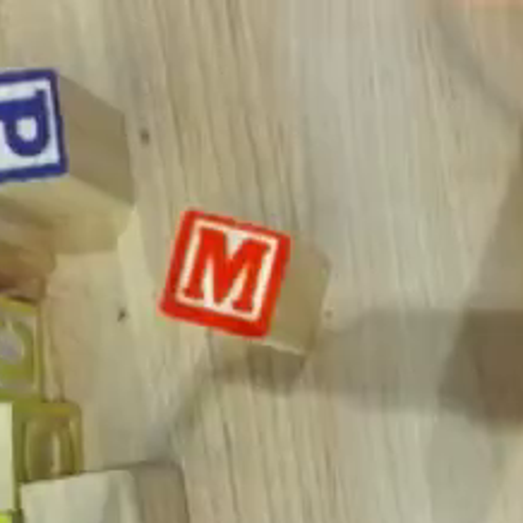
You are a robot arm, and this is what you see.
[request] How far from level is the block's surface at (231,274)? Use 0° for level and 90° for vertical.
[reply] 0°
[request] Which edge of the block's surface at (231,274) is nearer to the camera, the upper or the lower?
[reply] The lower edge
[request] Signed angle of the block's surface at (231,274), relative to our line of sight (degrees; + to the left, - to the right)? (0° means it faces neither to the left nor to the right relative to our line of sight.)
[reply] 24
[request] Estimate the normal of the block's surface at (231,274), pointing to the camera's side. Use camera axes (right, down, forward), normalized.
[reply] [-0.38, -0.21, -0.90]
